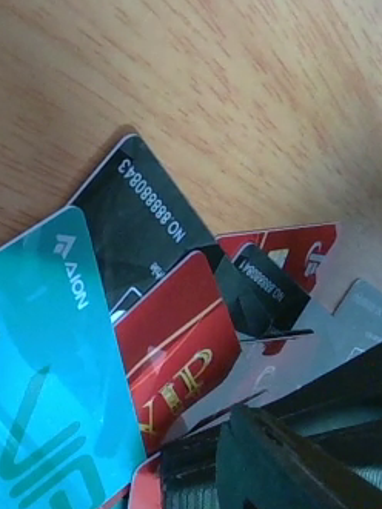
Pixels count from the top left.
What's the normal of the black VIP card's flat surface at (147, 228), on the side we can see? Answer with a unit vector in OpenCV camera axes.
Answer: (0.71, 0.41, -0.57)
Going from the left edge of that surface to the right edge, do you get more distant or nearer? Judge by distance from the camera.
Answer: More distant
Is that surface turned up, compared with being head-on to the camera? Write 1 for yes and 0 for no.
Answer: 0
